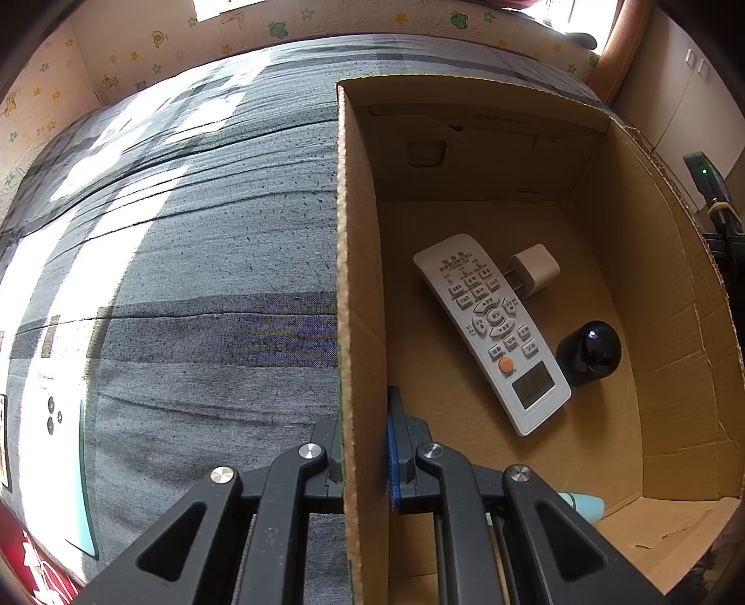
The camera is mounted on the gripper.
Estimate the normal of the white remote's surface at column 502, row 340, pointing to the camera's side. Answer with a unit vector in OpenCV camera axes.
(0.00, -0.34, -0.94)
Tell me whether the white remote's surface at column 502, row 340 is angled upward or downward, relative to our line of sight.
Up.
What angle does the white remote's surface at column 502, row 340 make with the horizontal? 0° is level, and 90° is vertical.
8°.
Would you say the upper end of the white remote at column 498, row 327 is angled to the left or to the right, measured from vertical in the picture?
Left.
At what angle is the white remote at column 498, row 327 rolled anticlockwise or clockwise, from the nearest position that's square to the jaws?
Anticlockwise by 34°.
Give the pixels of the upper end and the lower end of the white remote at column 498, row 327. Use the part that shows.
column 436, row 239 and column 550, row 420
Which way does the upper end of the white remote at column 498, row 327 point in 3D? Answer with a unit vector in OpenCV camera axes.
(-0.50, -0.81, 0.29)
